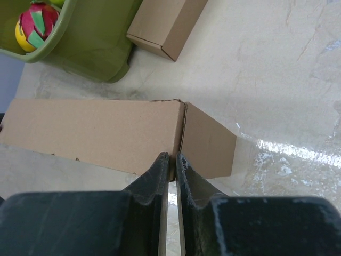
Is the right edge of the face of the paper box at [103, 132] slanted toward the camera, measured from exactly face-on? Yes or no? Yes
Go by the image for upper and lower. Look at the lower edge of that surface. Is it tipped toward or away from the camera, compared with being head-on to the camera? Toward the camera
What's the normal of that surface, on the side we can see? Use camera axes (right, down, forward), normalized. (-0.47, -0.25, -0.85)
